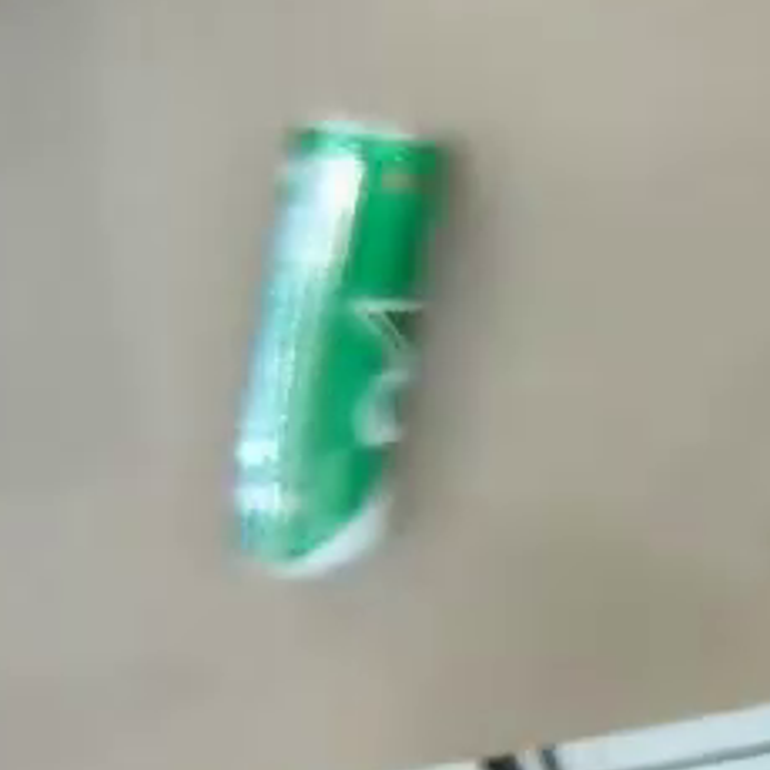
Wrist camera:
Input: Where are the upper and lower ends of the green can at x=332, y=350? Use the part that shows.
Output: x=369, y=125 and x=311, y=576
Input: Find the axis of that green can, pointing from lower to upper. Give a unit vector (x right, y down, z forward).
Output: x=0.12, y=-0.97, z=-0.20
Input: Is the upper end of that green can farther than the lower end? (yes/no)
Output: No
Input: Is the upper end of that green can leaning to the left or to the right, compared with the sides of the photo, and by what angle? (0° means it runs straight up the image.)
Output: Right by 7 deg
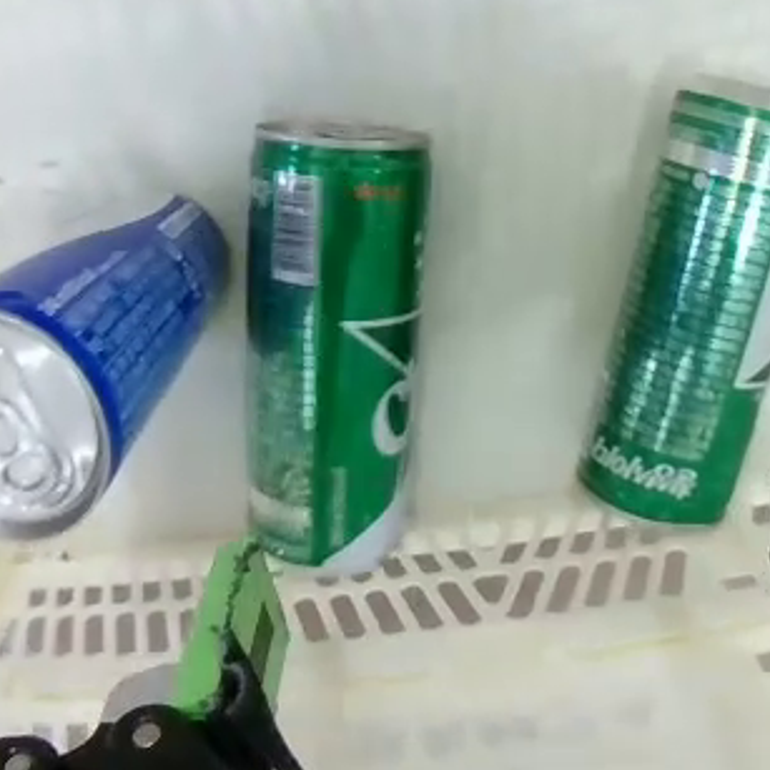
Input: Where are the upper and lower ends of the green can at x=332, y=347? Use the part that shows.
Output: x=347, y=123 and x=323, y=572
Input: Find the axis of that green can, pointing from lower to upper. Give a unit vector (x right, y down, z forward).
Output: x=0.07, y=-0.92, z=-0.39
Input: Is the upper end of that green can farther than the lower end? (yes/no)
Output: No
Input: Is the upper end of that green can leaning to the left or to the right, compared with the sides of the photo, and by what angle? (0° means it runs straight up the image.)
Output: Right by 3 deg
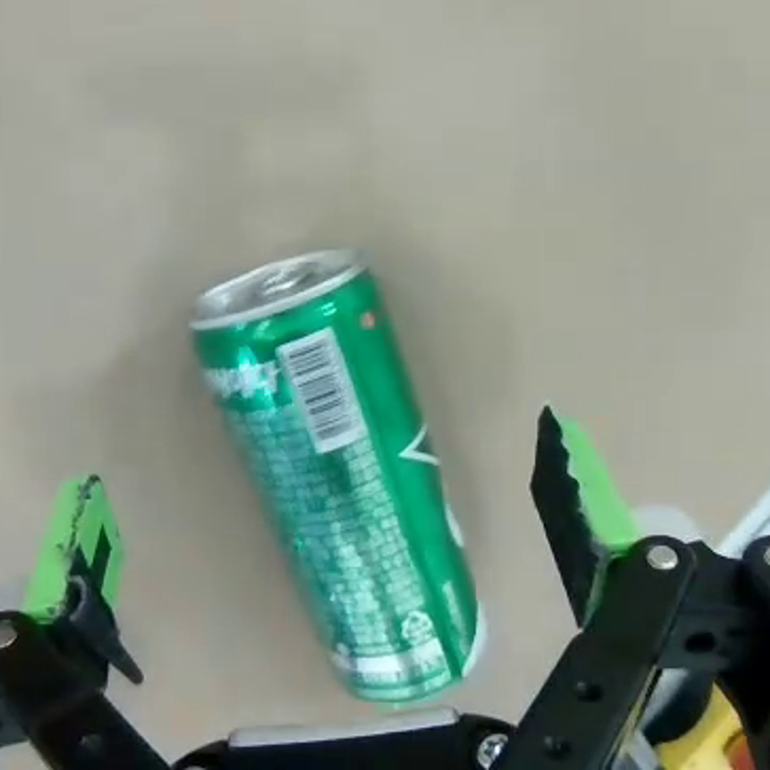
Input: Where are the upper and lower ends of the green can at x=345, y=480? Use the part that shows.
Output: x=268, y=264 and x=423, y=696
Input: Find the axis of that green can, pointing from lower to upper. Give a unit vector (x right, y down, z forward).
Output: x=-0.30, y=-0.90, z=-0.33
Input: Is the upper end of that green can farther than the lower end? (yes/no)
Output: No
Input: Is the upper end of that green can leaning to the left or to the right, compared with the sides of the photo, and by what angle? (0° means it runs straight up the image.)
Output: Left by 20 deg
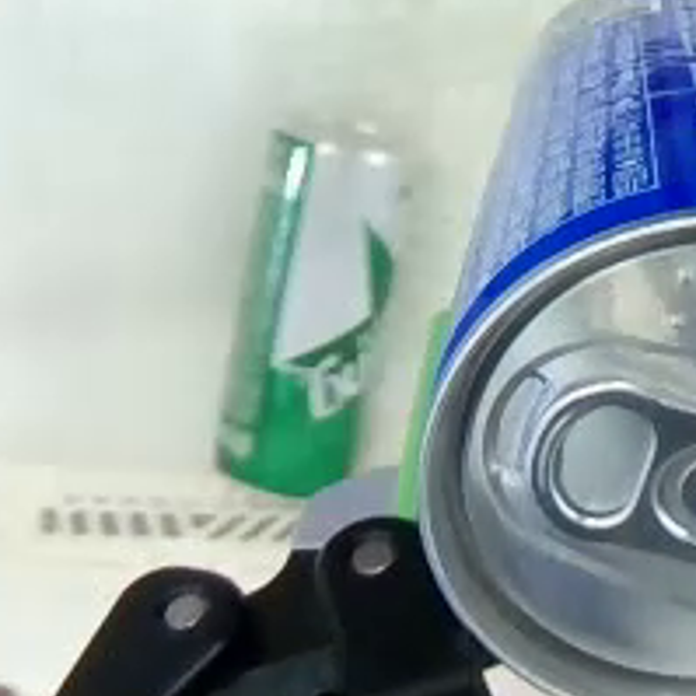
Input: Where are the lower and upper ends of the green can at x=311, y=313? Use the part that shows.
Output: x=273, y=492 and x=353, y=135
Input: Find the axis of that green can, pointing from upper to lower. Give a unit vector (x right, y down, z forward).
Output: x=-0.22, y=0.93, z=0.28
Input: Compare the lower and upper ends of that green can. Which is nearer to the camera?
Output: Upper
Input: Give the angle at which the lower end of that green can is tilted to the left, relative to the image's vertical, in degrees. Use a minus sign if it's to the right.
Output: 13
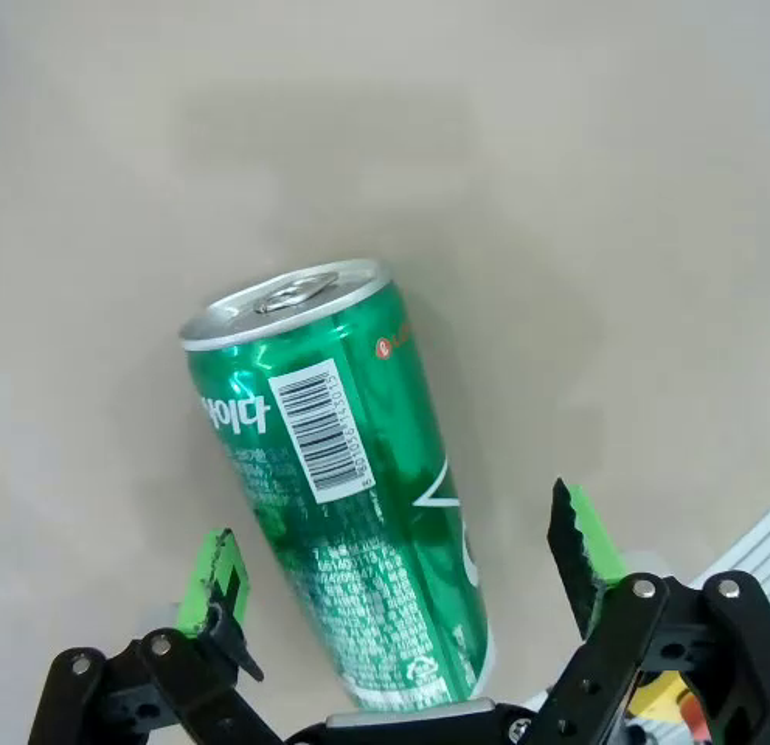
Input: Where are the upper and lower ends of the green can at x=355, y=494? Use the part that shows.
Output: x=272, y=278 and x=443, y=708
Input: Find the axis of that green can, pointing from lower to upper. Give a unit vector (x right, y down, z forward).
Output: x=-0.30, y=-0.90, z=-0.33
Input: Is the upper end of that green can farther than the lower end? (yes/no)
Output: No
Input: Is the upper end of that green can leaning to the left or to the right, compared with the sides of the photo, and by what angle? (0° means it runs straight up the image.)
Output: Left by 22 deg
